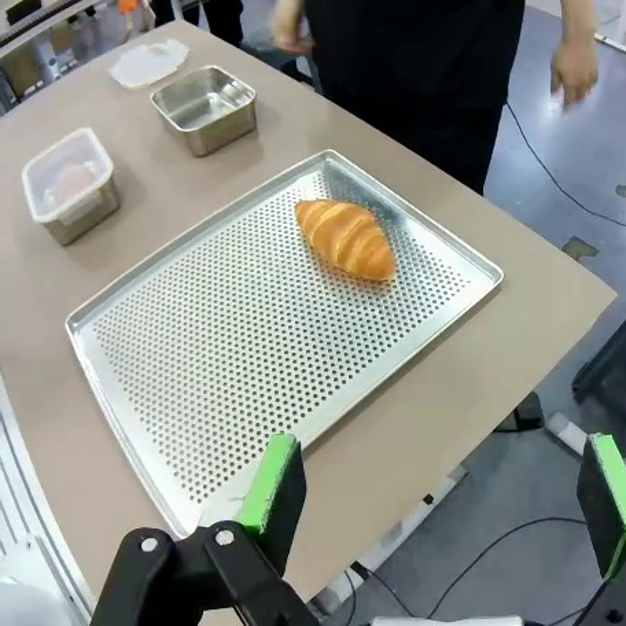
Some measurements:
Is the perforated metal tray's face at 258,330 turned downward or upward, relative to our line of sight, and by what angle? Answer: Up by 34 deg.
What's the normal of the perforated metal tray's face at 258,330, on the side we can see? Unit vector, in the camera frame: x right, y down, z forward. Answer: (-0.16, -0.57, -0.81)
